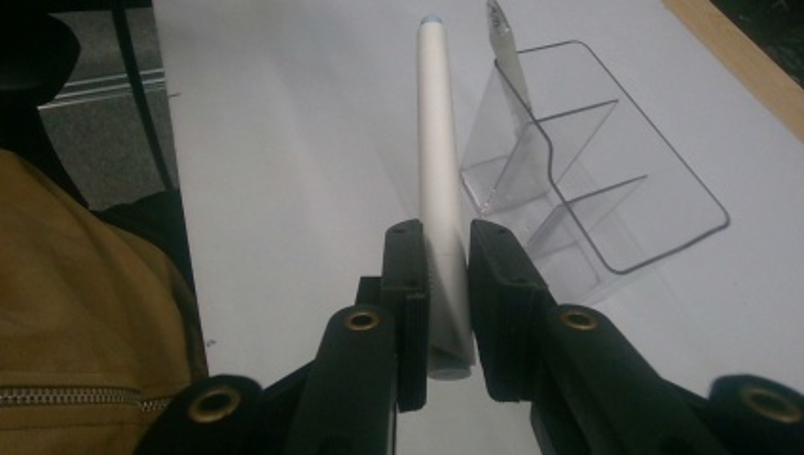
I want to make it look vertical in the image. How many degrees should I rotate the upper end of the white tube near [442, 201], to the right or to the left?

Turn it 4 degrees to the right.

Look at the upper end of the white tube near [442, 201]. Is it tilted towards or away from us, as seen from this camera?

Away from us.

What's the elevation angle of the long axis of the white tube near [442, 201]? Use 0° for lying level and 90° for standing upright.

1 degree.

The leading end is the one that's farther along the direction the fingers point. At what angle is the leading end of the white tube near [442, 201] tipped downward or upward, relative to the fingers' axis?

43 degrees upward.

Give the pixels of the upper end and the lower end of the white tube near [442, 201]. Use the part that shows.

[429, 16] and [454, 378]

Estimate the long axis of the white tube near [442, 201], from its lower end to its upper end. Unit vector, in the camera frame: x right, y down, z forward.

[-0.01, -0.87, 0.48]

